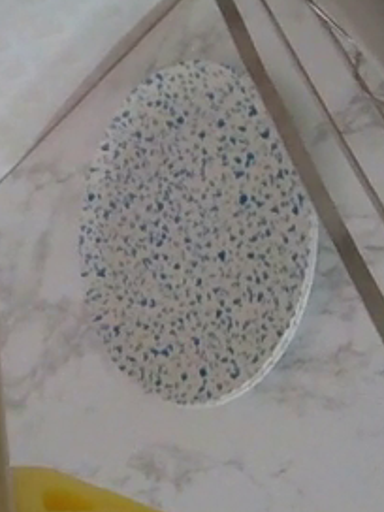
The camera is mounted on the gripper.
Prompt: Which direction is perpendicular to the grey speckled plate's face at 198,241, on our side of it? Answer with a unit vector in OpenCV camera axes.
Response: x=-0.75, y=-0.02, z=-0.66

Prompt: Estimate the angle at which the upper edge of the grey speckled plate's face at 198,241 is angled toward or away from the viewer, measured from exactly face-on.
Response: 3 degrees away

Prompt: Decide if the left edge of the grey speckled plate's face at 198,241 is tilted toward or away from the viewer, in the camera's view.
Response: away

